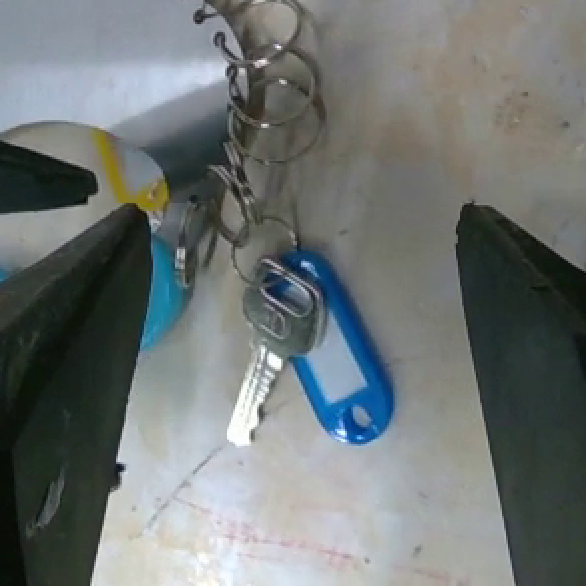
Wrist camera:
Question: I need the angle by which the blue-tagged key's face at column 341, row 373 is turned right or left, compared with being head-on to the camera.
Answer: 33° left.

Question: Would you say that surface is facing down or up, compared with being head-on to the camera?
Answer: Down.

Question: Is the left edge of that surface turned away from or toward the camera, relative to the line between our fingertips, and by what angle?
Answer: 34° away from the camera.

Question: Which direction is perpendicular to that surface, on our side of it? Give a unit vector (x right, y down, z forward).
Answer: (-0.58, 0.18, -0.79)

